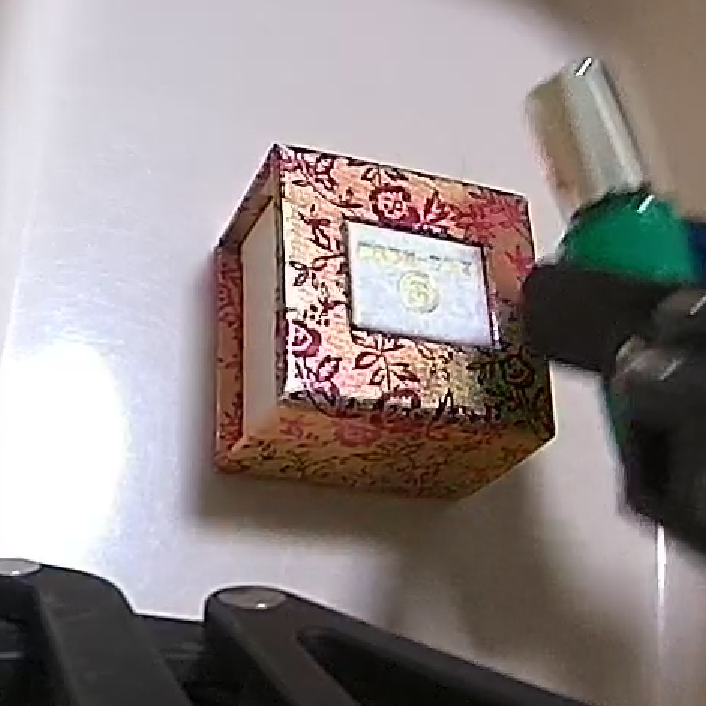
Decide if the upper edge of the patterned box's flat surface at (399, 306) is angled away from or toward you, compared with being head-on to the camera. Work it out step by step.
Normal (right, down, forward): (0.41, -0.37, -0.83)
Result: Away.
